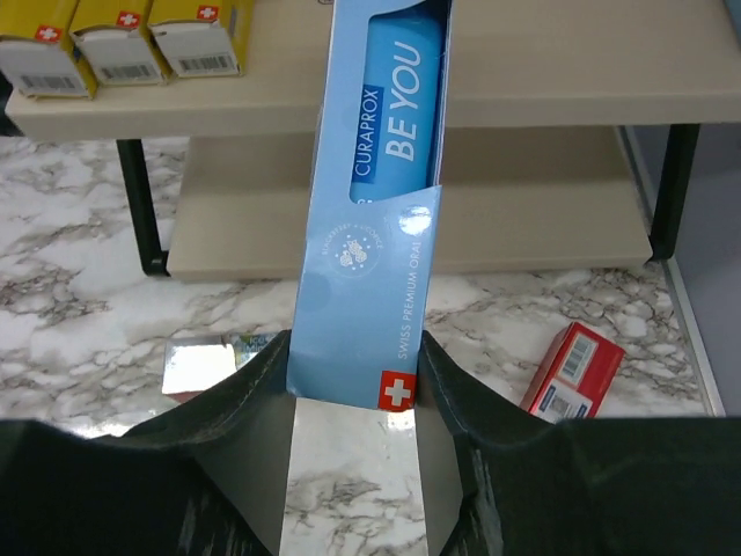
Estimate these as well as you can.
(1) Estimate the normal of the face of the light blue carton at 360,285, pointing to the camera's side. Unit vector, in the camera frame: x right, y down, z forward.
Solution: x=0.00, y=-0.05, z=-1.00
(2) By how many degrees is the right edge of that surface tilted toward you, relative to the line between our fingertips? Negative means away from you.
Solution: 0
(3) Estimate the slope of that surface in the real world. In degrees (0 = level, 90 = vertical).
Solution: 20°
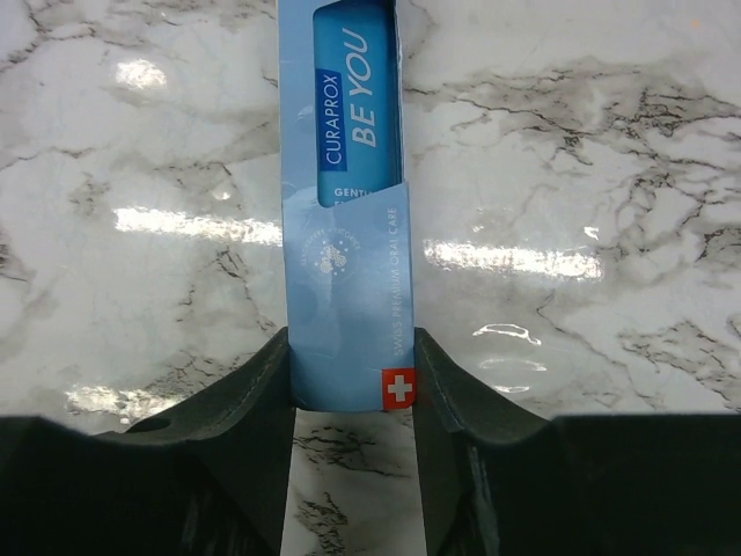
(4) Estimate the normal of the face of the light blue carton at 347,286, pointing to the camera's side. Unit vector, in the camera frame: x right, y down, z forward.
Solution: x=-0.01, y=-0.07, z=-1.00
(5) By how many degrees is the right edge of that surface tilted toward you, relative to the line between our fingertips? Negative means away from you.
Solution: 0
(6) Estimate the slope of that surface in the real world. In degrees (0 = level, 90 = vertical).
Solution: 1°
